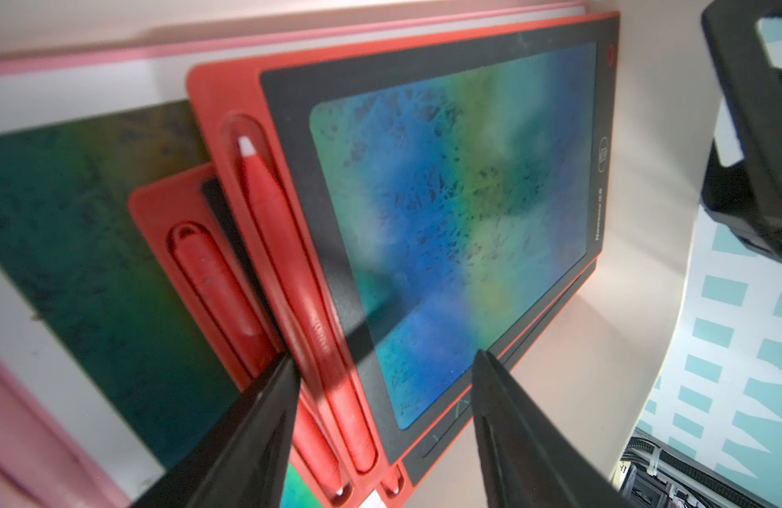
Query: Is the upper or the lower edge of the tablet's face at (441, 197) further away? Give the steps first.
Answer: Normal (right, down, forward): [0.58, 0.25, -0.78]
Result: lower
